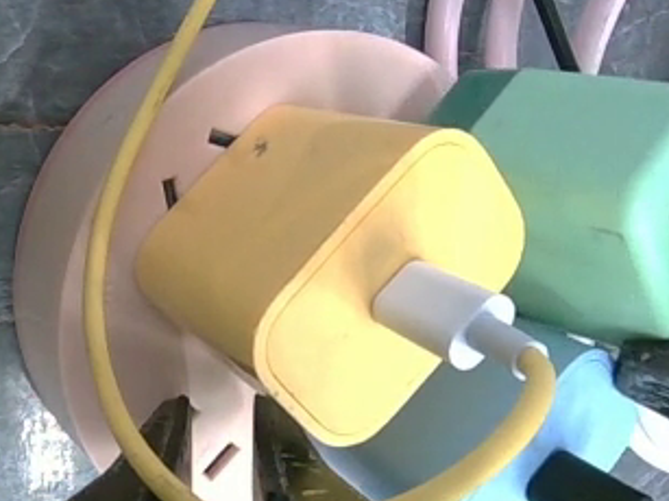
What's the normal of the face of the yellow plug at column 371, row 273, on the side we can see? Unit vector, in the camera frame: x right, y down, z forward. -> (0.52, 0.20, -0.83)
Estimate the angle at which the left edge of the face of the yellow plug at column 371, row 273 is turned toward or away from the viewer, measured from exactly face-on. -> toward the viewer by 35°
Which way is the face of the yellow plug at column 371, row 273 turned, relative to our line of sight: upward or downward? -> downward
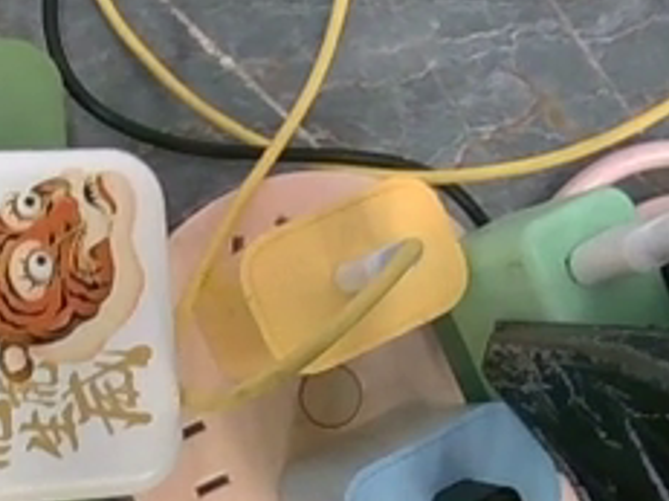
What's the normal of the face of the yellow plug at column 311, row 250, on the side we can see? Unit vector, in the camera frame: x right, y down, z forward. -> (0.25, -0.13, -0.96)
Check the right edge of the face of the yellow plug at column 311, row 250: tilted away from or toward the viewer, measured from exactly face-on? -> away from the viewer
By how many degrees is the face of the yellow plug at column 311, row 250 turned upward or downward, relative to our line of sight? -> upward by 8°
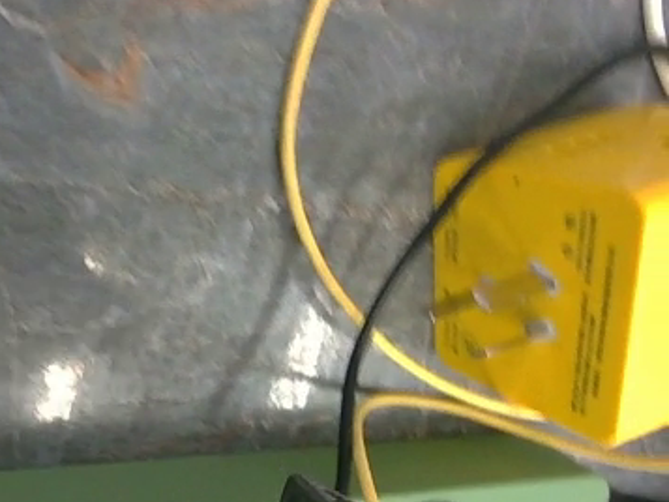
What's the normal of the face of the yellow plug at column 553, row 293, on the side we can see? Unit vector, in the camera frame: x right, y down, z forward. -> (-0.81, 0.25, -0.52)
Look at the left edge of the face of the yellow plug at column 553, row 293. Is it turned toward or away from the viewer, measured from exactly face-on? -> away from the viewer
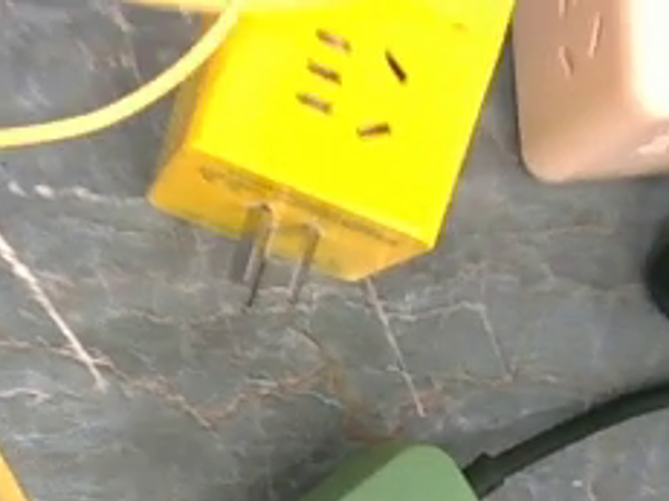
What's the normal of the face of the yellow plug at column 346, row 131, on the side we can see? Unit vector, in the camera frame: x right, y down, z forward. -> (0.32, -0.16, -0.93)
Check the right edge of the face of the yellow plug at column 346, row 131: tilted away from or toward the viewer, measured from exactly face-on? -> away from the viewer
